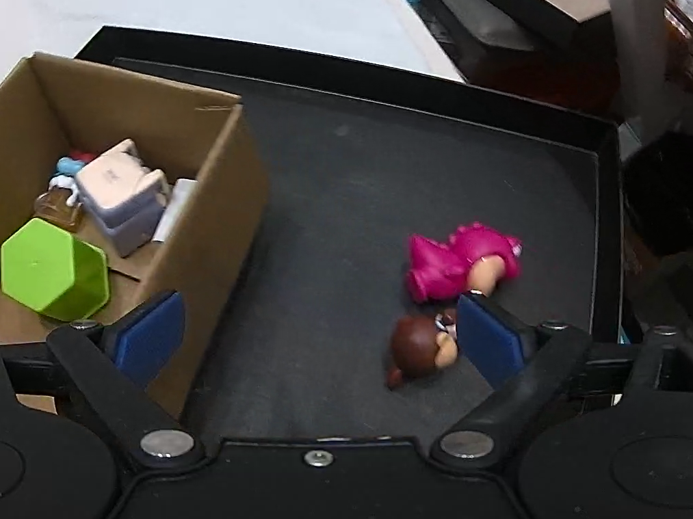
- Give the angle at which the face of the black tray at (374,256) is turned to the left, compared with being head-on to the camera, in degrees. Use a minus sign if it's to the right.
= -4
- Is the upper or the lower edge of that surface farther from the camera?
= the upper edge
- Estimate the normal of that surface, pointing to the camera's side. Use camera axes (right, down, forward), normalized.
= (0.01, -0.41, -0.91)
